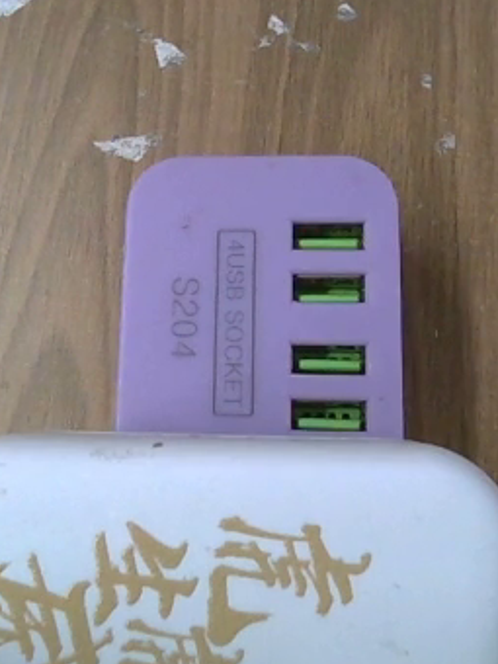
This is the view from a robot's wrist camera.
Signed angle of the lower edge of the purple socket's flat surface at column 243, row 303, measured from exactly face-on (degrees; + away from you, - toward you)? -11
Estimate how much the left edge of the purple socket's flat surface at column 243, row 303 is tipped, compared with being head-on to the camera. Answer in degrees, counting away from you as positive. 2
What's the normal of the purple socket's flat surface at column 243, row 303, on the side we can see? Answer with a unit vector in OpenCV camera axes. (-0.02, -0.16, -0.99)
